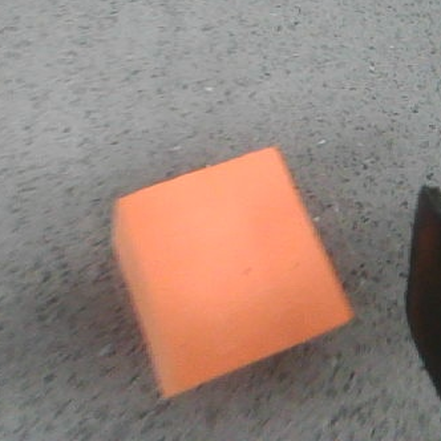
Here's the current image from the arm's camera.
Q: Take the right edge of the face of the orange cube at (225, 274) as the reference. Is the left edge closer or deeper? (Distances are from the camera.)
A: Closer
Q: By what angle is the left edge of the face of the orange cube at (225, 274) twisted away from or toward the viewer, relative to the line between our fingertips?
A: Toward the viewer by 6°
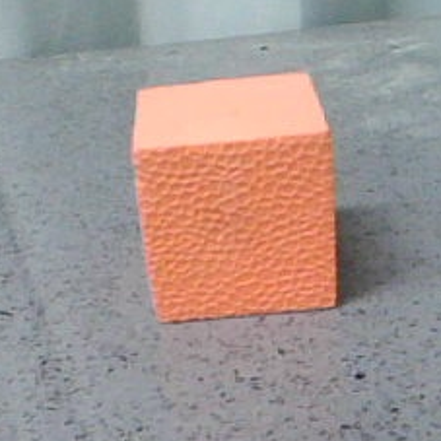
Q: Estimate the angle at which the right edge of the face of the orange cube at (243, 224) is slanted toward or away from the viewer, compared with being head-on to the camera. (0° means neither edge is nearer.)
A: 0°
